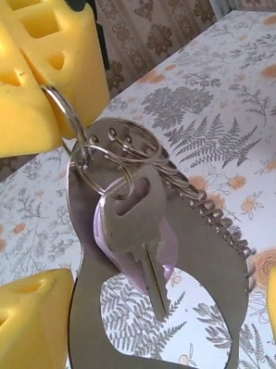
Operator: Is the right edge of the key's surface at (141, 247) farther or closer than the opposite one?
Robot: farther
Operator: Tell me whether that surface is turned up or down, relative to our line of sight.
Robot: down
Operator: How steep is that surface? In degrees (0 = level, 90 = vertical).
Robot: 90 degrees
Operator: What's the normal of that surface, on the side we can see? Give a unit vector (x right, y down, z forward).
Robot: x=0.54, y=0.31, z=-0.78
